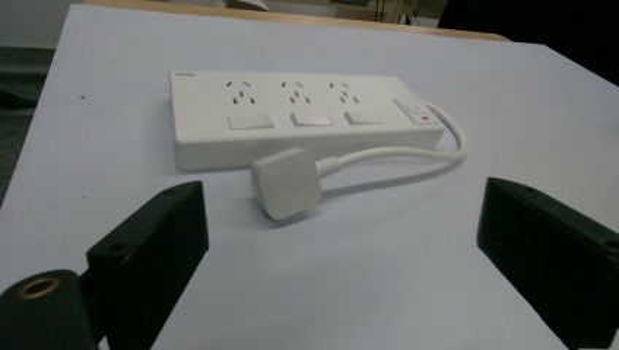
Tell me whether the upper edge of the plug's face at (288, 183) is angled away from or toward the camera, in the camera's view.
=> Toward
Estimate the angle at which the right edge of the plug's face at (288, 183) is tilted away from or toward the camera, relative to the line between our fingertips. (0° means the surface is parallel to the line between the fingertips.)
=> Away by 27°
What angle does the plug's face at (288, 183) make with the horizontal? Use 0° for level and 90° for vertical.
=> 58°
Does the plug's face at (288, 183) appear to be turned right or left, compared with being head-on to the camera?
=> Right
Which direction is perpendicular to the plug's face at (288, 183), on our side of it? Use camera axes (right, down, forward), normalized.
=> [0.46, 0.22, -0.86]
